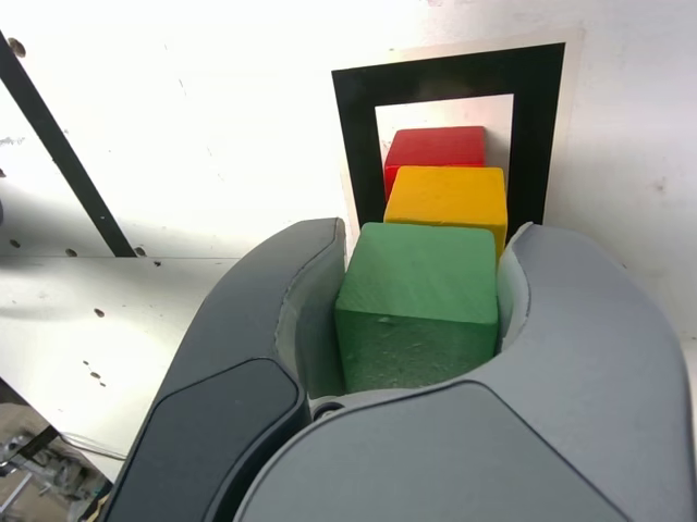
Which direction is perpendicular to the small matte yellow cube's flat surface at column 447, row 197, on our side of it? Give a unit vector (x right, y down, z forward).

[-0.11, -0.75, -0.65]

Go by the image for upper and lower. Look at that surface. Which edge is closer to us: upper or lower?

The lower edge.

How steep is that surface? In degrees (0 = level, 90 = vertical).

87°.

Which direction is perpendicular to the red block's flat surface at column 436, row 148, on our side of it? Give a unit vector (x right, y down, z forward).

[-0.14, -0.78, -0.61]

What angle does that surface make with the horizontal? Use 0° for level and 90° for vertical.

90°.

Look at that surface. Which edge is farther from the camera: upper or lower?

The upper edge.

